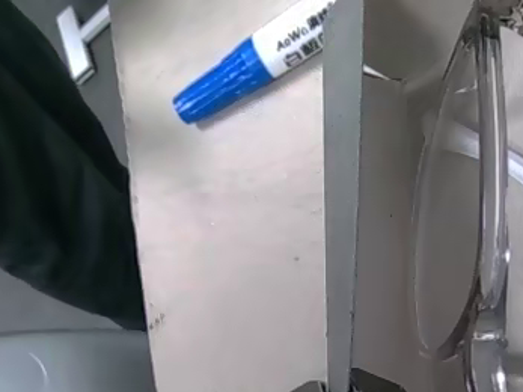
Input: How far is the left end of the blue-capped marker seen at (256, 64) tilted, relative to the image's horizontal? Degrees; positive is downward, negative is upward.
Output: 32
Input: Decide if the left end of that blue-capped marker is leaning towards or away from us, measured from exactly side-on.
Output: Away
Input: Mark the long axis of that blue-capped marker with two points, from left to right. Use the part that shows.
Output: (177, 112) and (339, 12)
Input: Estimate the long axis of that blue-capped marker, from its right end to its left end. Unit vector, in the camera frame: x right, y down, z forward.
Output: x=-0.83, y=0.40, z=0.38
